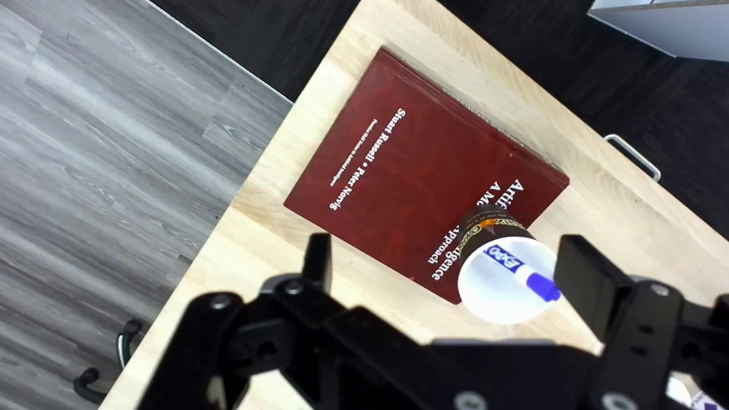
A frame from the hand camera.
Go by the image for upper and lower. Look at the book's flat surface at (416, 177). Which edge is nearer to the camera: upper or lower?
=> The upper edge.
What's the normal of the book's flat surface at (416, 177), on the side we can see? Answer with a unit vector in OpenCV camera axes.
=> [-0.06, 0.39, -0.92]
